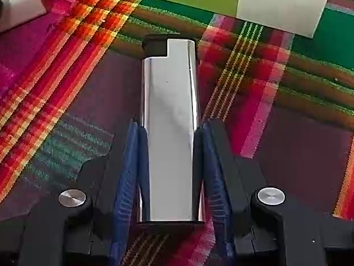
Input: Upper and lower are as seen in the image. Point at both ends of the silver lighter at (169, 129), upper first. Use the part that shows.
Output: (169, 35) and (170, 223)
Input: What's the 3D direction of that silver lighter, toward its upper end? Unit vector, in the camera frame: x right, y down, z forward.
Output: x=-0.01, y=-0.93, z=0.36
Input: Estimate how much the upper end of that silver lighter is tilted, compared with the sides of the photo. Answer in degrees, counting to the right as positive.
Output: 0
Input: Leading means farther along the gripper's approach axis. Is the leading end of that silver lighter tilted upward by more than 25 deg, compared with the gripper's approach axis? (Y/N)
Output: Y
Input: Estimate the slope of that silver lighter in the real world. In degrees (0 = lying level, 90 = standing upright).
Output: 3 deg
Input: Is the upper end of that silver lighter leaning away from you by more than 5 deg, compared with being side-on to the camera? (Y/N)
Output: Y
